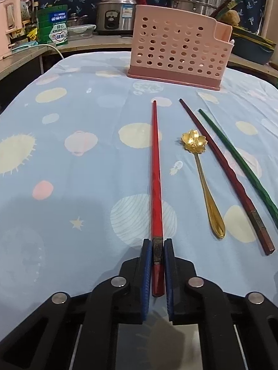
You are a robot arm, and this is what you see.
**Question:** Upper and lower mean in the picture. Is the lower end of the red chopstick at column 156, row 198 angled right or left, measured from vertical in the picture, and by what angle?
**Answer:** right by 1°

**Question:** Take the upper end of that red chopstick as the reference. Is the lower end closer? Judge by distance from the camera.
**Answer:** yes

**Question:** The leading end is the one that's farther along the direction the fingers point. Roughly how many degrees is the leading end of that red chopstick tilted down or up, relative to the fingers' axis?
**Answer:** up by 37°

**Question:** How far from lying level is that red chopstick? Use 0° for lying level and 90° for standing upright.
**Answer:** 1°

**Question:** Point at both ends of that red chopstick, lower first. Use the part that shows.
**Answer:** column 158, row 297 and column 154, row 100

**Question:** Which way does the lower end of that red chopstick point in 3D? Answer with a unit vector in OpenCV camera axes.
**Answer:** x=-0.04, y=0.76, z=-0.64

